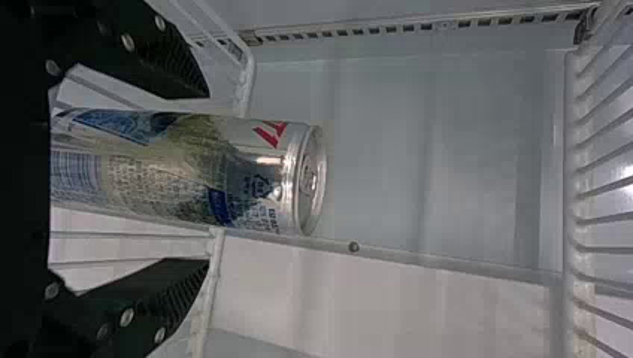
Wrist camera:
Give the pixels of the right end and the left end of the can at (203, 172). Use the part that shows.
(324, 187) and (47, 153)
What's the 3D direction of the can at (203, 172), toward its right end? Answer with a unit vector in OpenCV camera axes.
(0.98, 0.11, -0.19)
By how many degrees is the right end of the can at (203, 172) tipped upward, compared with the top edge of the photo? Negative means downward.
-7
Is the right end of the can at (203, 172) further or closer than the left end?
closer
